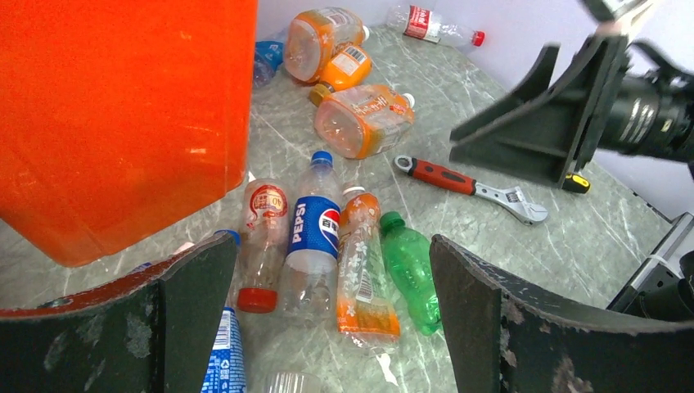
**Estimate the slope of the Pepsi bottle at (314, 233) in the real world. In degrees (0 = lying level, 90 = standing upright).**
4 degrees

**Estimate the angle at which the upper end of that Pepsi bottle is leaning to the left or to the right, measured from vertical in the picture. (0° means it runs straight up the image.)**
5 degrees right

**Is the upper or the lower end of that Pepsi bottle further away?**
upper

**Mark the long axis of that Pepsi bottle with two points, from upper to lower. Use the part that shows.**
(322, 151) and (307, 319)

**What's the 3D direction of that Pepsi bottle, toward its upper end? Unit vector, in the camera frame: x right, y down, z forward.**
(0.02, -0.76, 0.65)

